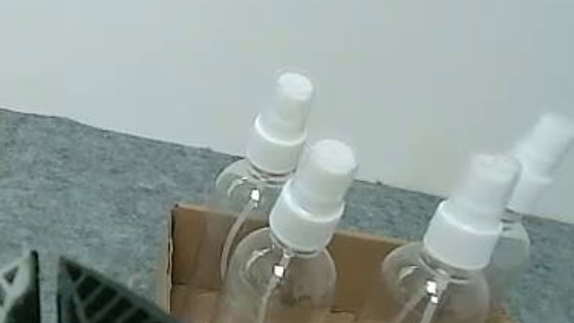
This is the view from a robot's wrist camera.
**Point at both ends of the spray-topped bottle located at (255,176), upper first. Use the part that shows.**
(309,78) and (202,272)

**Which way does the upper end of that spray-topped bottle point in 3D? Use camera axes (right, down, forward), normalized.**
x=0.40, y=-0.71, z=-0.58

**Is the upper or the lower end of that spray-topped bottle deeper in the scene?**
the lower end

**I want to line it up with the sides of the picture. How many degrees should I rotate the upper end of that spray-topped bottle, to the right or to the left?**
turn it 29 deg to the left

